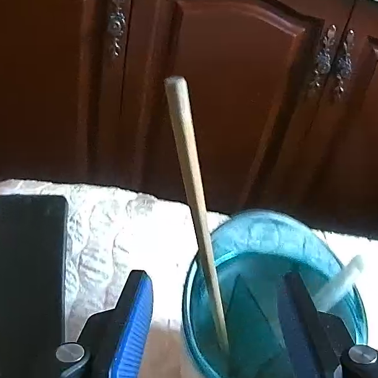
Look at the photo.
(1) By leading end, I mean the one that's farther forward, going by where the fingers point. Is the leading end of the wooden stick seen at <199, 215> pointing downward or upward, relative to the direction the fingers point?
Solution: Down.
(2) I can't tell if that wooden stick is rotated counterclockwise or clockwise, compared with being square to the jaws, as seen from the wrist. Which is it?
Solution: CCW.
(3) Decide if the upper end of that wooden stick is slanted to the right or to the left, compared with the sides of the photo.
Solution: Left.
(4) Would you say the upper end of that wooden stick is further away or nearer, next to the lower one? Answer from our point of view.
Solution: Nearer.
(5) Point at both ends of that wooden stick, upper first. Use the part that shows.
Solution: <173, 76> and <225, 353>
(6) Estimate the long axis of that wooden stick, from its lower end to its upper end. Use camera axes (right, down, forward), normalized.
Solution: x=-0.16, y=-0.84, z=-0.52
